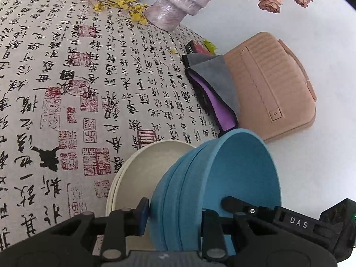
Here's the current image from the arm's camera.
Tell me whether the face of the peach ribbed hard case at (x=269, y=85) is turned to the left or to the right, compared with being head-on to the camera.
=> Left.
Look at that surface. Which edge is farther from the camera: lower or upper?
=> Upper.
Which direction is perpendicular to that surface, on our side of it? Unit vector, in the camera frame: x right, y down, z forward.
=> (-0.71, -0.12, -0.70)
